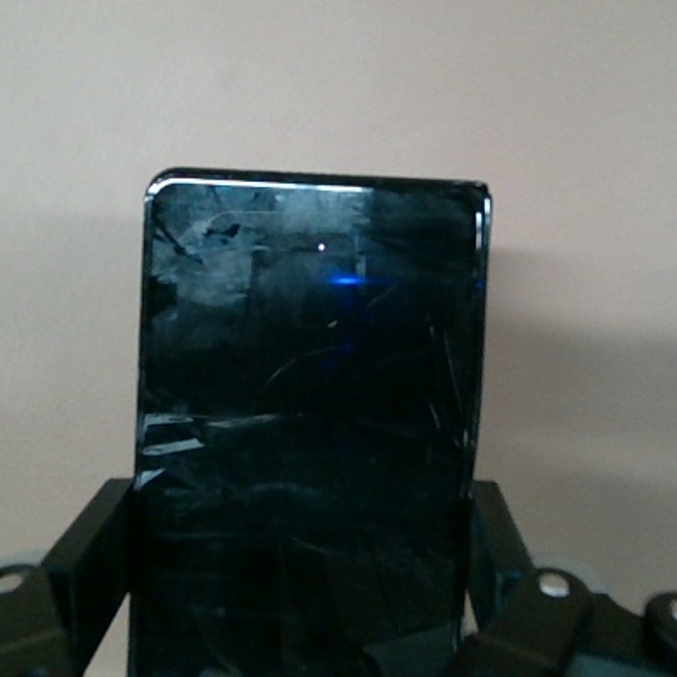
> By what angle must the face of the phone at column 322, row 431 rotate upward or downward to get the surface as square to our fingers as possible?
Turn it 5 degrees down
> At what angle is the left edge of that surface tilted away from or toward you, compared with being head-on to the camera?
5 degrees away
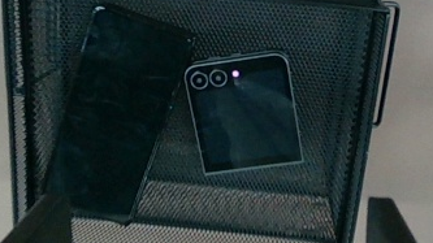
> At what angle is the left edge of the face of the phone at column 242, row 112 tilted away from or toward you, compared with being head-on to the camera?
5 degrees away
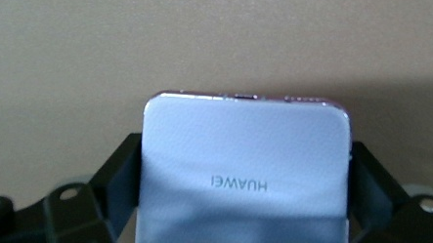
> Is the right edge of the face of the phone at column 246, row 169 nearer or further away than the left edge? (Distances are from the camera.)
Nearer
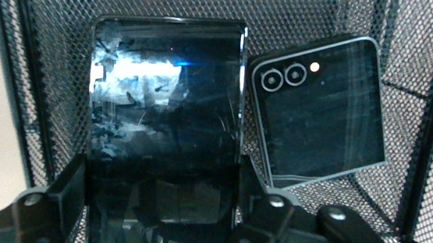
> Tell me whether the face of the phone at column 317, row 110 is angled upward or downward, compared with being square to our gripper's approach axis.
Down
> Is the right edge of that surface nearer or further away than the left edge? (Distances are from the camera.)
Further away
